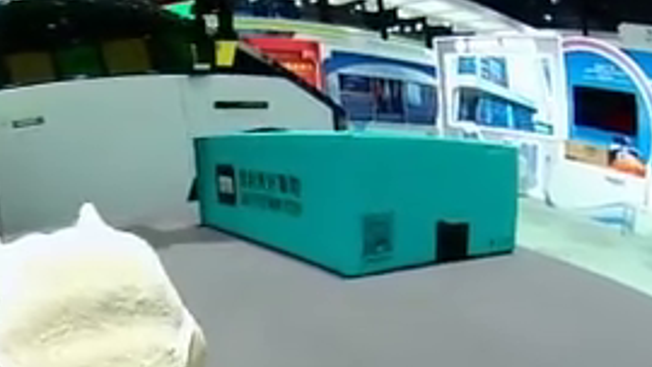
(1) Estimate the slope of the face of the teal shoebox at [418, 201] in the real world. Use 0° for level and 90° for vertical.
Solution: 90°
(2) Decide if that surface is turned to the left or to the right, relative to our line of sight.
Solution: to the right
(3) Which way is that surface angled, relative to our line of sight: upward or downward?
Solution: downward
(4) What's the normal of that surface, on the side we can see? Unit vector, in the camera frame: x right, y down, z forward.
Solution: x=0.59, y=0.08, z=-0.80
